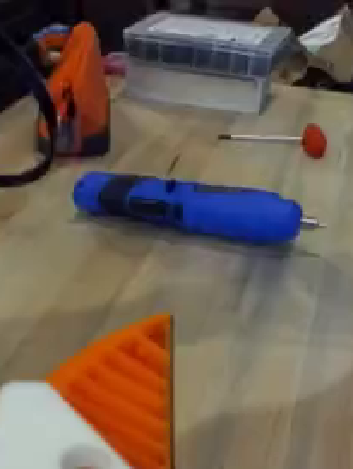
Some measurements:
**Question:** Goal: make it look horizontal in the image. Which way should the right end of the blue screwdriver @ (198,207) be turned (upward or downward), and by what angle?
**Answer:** turn it up by 9°

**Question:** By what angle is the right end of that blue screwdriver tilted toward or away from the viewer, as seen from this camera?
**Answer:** toward by 12°

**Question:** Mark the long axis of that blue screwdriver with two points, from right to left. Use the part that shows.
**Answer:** (323,226) and (74,188)

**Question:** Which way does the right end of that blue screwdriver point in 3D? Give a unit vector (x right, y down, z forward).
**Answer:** (0.96, 0.16, -0.23)

